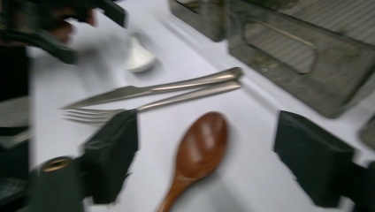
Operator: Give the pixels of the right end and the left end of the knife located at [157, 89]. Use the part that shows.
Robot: [242, 74] and [61, 105]
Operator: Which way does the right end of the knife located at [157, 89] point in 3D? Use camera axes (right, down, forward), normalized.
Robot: x=0.98, y=-0.15, z=-0.13
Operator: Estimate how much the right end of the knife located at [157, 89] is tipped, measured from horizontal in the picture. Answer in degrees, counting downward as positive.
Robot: -10
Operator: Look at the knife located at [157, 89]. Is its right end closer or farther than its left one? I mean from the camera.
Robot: Closer.
